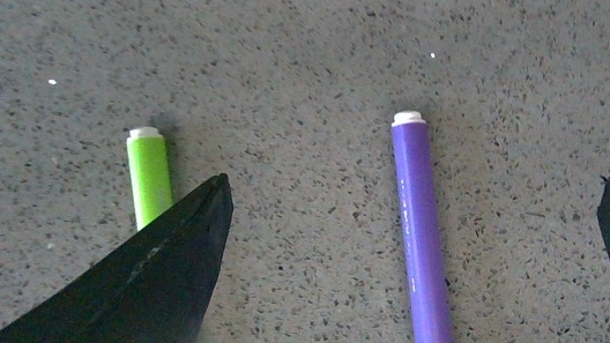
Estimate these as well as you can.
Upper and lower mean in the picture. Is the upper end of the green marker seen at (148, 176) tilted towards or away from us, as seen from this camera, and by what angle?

away by 7 degrees

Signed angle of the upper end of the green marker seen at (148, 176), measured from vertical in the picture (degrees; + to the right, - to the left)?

-5

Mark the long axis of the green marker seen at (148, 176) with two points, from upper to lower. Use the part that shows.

(144, 127) and (153, 226)

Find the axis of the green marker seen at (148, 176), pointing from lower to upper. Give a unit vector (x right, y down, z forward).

(-0.17, -0.98, 0.09)

